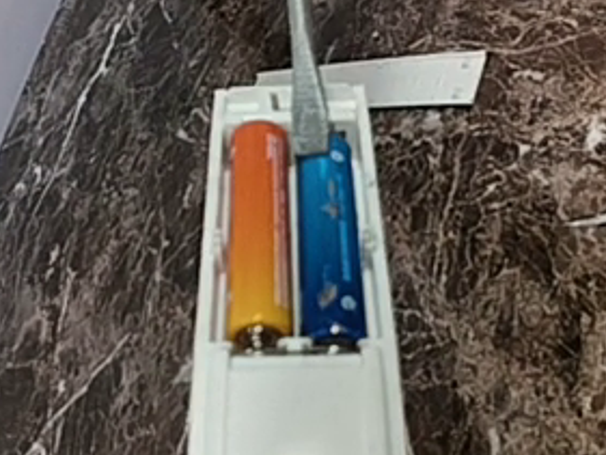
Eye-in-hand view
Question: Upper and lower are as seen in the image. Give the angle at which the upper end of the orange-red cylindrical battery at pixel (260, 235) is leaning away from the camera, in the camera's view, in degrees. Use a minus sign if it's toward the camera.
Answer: 41

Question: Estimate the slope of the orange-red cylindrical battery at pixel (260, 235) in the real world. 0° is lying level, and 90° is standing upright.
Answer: 6°

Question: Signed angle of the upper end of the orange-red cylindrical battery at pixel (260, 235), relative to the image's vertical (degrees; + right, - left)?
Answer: 2

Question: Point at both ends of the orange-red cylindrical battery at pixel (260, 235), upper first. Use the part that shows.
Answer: (265, 121) and (256, 348)

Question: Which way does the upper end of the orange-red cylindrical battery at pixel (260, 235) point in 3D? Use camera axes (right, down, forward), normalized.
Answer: [-0.01, -0.76, 0.65]

